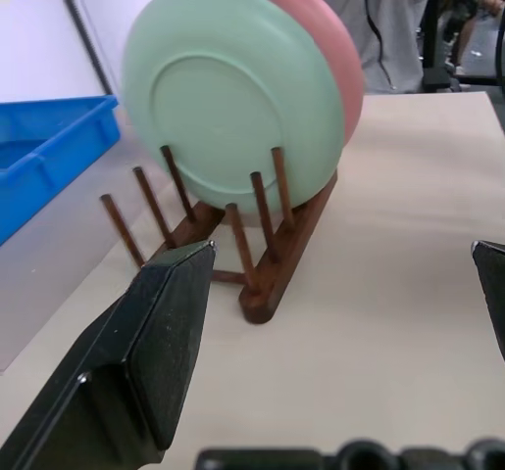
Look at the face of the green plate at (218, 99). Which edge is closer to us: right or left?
right
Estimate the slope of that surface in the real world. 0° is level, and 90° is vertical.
89 degrees
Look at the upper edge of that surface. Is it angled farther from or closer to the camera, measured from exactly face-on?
closer
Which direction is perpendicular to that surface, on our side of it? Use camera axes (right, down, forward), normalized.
[-0.37, 0.64, -0.68]
